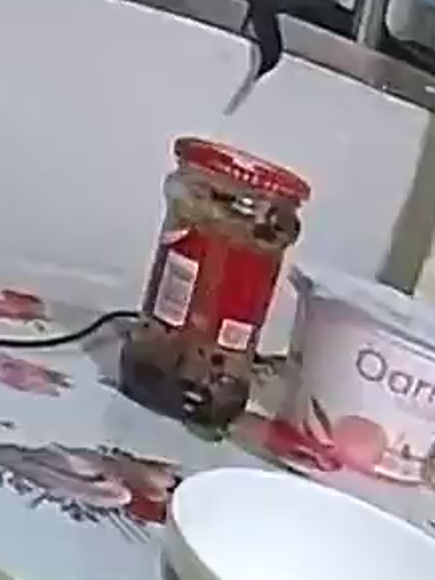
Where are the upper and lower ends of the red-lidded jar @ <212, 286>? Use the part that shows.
<244, 151> and <176, 421>
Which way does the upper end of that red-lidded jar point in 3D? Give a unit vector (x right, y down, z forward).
x=0.29, y=-0.94, z=-0.19
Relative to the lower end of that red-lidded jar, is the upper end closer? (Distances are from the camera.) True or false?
True
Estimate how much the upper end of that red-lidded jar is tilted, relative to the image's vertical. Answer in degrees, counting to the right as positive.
14
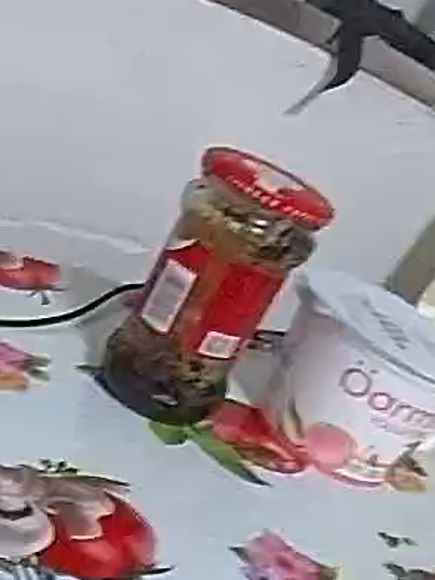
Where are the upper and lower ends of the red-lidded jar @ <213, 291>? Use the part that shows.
<277, 165> and <151, 419>
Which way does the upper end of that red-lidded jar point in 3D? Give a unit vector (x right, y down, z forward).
x=0.41, y=-0.86, z=-0.31
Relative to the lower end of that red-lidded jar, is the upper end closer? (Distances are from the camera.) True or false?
True
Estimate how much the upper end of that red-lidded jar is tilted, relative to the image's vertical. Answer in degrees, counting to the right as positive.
26
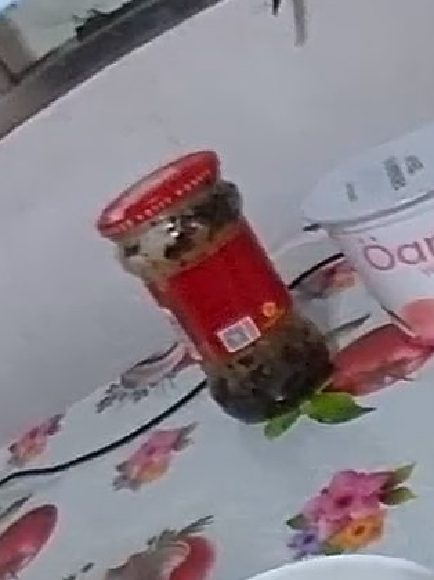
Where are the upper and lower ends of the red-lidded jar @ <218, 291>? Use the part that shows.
<145, 177> and <292, 406>
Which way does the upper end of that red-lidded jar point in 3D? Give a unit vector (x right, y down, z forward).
x=-0.51, y=-0.80, z=-0.31
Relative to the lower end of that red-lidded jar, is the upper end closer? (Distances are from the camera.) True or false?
True
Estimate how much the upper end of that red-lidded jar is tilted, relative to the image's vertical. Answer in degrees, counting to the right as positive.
-33
